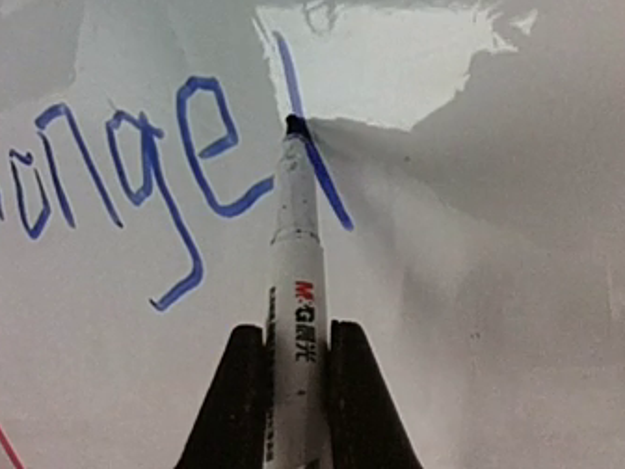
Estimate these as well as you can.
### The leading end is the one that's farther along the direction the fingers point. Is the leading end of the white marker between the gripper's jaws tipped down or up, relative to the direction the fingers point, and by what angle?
Down by 7 degrees

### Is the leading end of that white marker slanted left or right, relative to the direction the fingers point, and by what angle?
Left by 1 degree

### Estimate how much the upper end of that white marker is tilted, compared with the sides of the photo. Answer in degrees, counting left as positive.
1

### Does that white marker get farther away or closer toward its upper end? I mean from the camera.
Farther away

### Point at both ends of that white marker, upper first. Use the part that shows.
x=294, y=116 and x=298, y=468

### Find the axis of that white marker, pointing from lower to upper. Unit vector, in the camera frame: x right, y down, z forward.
[-0.03, -0.62, 0.78]

